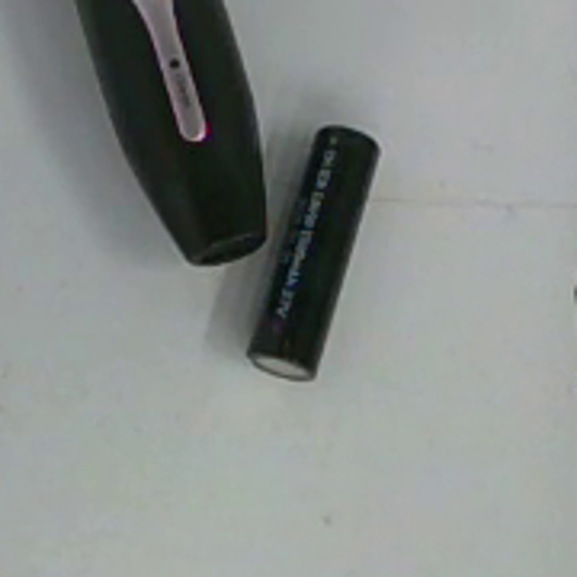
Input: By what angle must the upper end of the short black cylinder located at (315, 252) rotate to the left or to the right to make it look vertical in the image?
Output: turn it to the left by 17°
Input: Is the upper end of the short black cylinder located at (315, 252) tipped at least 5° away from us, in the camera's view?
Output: yes
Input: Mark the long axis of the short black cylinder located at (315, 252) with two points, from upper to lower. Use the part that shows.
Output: (352, 130) and (277, 375)
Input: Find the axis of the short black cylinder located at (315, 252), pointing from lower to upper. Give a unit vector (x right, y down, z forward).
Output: [0.29, -0.91, 0.29]
